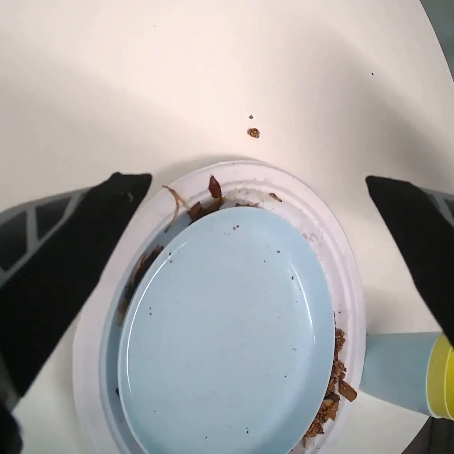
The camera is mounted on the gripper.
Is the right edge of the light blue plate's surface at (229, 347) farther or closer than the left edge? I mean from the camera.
Farther

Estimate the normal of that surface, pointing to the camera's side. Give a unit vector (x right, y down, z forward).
x=0.59, y=-0.01, z=-0.80

